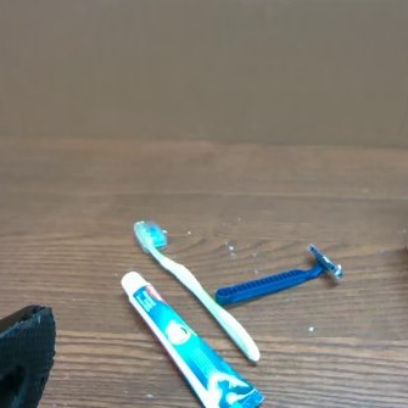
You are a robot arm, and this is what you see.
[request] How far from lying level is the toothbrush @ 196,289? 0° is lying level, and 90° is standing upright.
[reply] 0 deg
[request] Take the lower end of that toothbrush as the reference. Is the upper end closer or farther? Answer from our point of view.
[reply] farther
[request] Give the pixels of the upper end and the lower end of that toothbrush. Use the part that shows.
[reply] 134,224 and 260,357
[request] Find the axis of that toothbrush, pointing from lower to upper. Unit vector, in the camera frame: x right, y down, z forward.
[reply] (-0.55, -0.43, 0.71)
